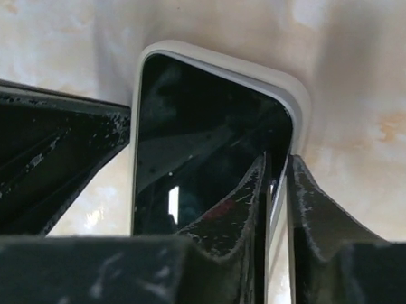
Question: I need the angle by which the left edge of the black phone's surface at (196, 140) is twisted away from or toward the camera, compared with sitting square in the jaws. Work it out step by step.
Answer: Normal (right, down, forward): (-0.43, 0.36, -0.83)
Line between the fingertips: (0.98, 0.02, -0.21)
Result: Away from the camera by 14 degrees.

